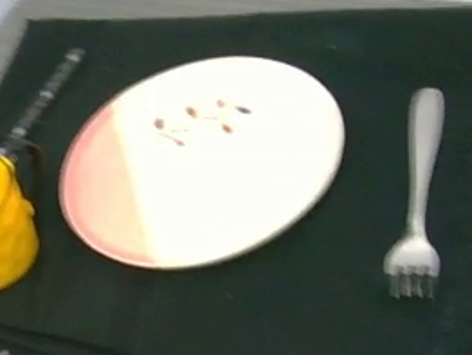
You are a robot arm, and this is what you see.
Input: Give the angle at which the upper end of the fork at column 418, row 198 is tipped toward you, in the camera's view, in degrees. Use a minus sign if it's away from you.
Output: -40
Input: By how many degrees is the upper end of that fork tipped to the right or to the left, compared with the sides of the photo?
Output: 6° to the right
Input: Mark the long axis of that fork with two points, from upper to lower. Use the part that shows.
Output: column 429, row 88 and column 408, row 298
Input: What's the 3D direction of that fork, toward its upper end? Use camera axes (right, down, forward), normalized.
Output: [0.09, -0.75, 0.66]
